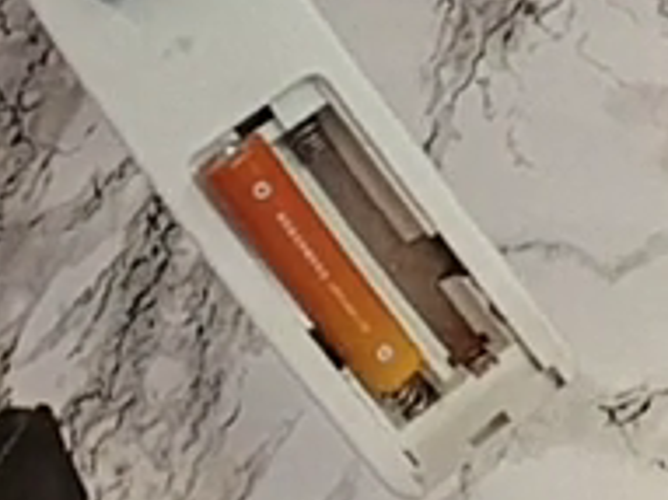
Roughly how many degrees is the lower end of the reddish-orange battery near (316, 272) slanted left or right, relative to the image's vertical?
right by 38 deg
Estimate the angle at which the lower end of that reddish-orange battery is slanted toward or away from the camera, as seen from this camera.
away from the camera by 14 deg
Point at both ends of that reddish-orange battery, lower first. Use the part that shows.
(411, 388) and (224, 153)
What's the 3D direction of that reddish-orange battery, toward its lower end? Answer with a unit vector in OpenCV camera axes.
(0.59, 0.77, 0.23)
